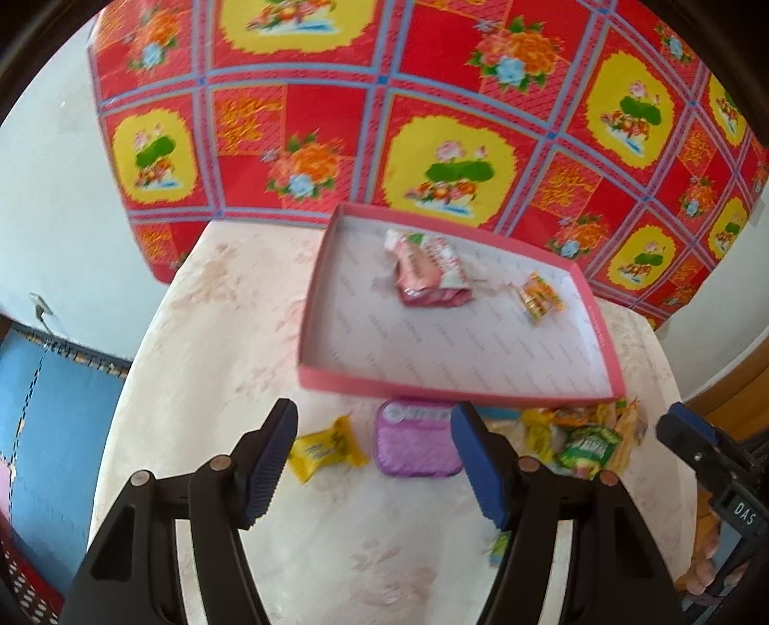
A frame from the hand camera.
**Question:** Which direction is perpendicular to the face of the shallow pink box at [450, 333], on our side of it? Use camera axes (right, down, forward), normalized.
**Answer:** x=0.20, y=-0.58, z=-0.79

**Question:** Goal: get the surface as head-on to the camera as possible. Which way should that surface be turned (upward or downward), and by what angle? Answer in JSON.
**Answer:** {"turn": "down", "degrees": 34}

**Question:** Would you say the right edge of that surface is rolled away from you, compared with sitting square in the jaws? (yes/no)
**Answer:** yes

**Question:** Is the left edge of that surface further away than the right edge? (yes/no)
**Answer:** no

